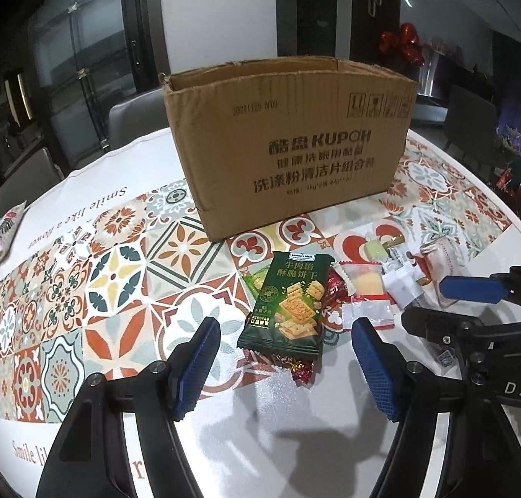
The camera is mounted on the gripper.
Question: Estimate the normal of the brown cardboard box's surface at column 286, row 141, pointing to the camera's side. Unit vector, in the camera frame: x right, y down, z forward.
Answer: x=0.33, y=0.73, z=-0.60

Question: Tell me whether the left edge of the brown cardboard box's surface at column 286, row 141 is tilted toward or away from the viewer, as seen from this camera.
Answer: Toward.

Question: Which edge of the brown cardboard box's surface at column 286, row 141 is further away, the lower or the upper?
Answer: Lower.

